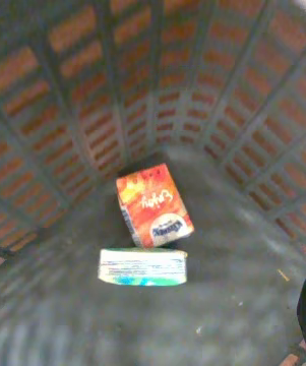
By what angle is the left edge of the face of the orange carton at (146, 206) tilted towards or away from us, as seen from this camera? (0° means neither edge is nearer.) 7° towards
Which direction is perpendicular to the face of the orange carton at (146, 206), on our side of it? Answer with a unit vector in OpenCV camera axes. [0.14, -0.06, -0.99]
